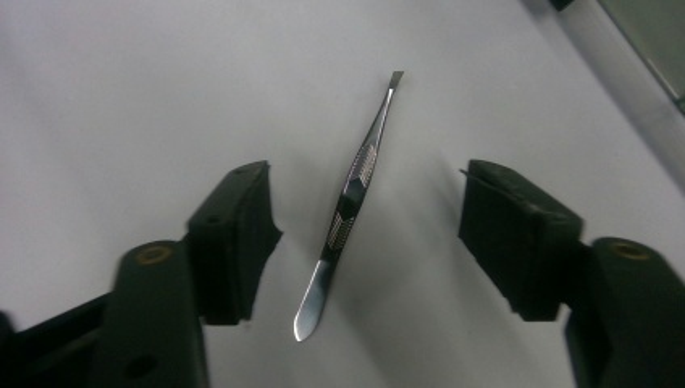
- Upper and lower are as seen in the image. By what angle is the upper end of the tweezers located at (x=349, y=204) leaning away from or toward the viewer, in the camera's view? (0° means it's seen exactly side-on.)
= 2° toward the viewer
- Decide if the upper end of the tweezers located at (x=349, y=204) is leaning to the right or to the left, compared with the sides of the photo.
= to the right
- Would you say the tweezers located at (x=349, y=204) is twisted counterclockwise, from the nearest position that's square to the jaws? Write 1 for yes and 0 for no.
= 0
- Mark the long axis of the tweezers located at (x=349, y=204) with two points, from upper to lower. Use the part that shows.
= (x=398, y=70) and (x=299, y=340)
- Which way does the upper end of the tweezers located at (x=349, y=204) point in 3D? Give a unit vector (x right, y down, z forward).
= [0.35, -0.94, -0.01]
